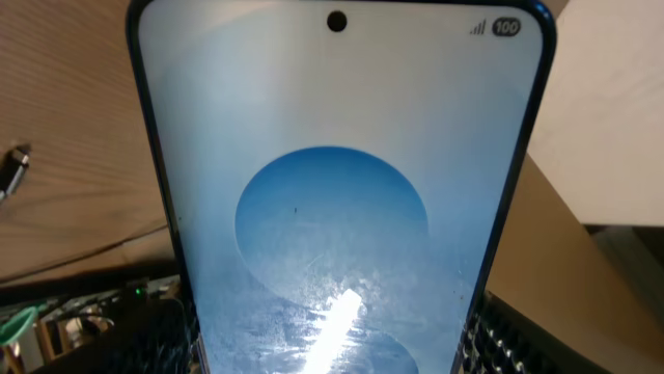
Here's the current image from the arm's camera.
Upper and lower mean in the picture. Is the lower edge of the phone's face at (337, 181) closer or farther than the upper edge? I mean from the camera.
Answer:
Farther.
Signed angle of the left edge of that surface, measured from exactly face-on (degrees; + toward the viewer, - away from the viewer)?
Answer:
-2
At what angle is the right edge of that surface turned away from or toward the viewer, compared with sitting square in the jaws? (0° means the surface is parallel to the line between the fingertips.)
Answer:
Toward the viewer by 2°.
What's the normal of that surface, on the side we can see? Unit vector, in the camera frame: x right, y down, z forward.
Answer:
x=-0.05, y=0.42, z=-0.91
